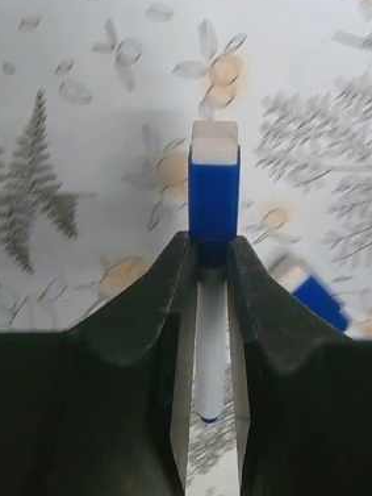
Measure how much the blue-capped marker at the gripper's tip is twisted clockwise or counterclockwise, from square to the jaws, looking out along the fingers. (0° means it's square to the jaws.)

0 degrees

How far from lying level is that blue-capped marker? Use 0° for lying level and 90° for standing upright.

13 degrees

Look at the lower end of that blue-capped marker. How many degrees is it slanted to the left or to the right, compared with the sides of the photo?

0 degrees

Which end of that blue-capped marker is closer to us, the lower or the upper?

The upper end

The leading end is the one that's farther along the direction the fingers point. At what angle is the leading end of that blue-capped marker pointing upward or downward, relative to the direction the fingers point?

73 degrees upward

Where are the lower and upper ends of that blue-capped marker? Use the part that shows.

(211,421) and (213,121)

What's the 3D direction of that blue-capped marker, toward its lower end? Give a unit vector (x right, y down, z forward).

[0.03, 0.76, 0.65]

